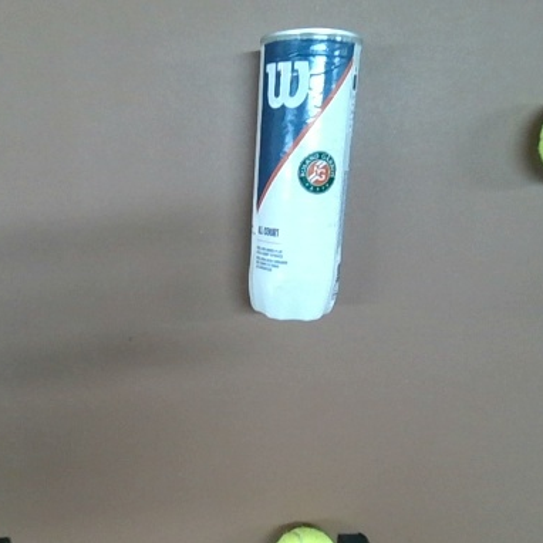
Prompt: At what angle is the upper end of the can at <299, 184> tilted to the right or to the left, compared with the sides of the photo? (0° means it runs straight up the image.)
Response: 4° right

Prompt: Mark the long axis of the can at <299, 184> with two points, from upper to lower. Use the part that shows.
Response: <310, 28> and <290, 319>

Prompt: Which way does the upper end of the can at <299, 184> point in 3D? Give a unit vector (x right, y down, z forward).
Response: (0.05, -0.98, -0.19)

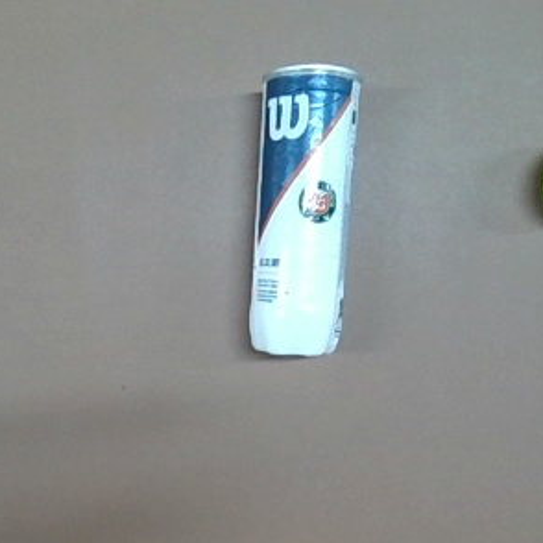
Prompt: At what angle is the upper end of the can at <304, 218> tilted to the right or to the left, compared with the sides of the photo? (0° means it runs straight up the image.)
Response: 5° right

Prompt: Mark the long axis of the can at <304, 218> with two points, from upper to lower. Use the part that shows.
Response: <319, 65> and <291, 356>

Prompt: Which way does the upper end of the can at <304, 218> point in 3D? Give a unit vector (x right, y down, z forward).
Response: (0.08, -1.00, 0.02)

